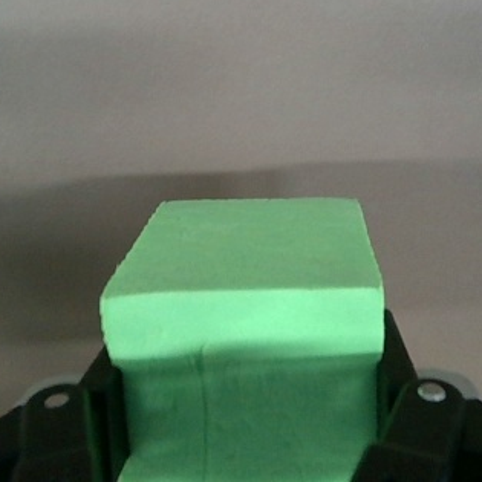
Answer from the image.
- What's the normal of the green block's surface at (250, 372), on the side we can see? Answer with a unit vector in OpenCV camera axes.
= [-0.05, 0.39, -0.92]
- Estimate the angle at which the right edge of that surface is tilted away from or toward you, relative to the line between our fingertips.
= Away by 2 deg
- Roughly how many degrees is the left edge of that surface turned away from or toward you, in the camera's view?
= Away by 2 deg
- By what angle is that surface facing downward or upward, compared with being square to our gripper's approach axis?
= Down by 4 deg
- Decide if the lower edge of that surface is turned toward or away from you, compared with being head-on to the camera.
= Away
